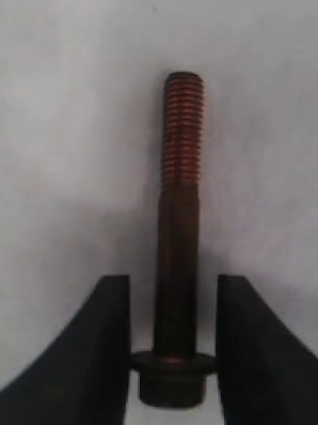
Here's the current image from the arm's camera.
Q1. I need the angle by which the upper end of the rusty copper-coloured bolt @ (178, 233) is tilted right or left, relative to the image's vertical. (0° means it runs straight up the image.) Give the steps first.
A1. Ends: upper (183, 72); lower (173, 407)
Result: right by 2 deg

